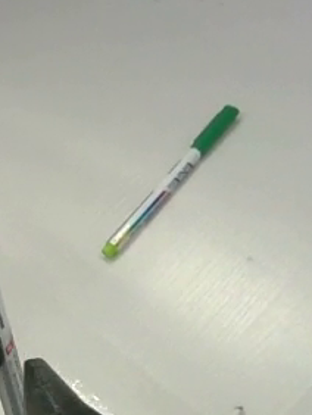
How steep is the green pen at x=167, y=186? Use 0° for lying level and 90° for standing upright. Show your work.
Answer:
Ends: lower x=105, y=256; upper x=236, y=108
Axis, upper to lower (right, down, forward): [-0.60, 0.70, -0.37]
Up: [-0.18, -0.57, -0.80]
Result: 1°
